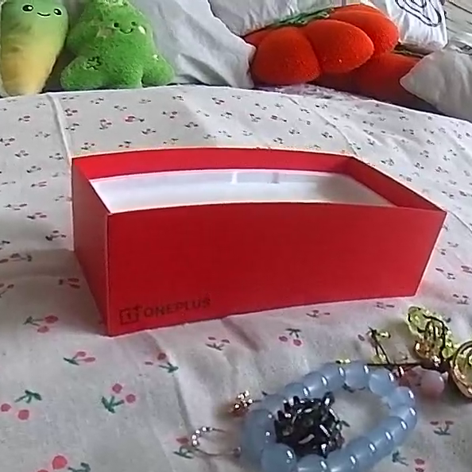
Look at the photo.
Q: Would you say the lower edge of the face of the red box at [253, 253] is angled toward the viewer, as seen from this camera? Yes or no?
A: no
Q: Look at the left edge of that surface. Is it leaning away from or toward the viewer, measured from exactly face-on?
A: toward
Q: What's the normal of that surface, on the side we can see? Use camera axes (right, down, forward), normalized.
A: x=0.41, y=0.40, z=-0.82
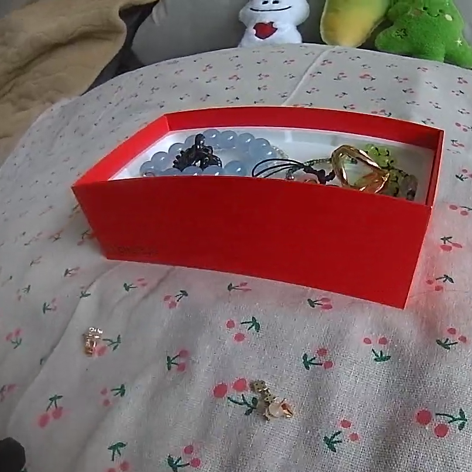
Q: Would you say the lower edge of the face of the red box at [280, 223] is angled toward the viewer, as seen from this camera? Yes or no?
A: no
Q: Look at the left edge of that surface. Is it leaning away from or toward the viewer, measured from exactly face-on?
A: away
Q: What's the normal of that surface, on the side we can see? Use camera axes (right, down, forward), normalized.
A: x=-0.42, y=0.59, z=-0.69
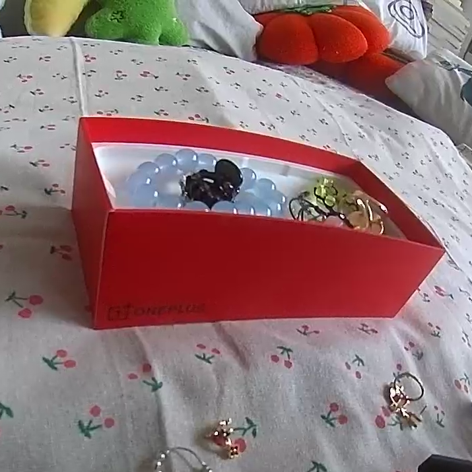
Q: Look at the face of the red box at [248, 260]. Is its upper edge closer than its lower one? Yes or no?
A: yes
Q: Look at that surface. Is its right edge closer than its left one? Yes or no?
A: no
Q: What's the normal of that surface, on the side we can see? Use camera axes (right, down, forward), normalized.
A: x=0.36, y=0.58, z=-0.73
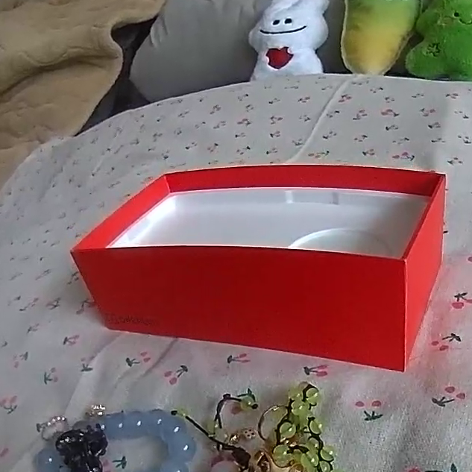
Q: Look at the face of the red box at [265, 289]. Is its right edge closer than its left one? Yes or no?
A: yes
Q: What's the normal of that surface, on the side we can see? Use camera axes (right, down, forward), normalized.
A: x=-0.47, y=0.48, z=-0.74
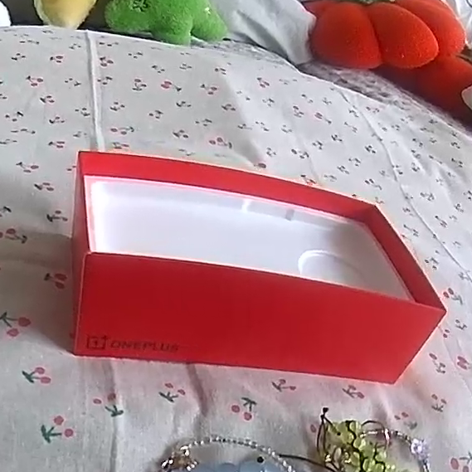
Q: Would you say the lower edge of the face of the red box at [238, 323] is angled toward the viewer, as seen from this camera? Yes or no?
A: no
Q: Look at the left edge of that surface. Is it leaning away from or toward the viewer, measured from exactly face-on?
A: toward
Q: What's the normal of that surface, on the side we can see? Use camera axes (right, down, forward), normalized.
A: x=0.23, y=0.56, z=-0.80
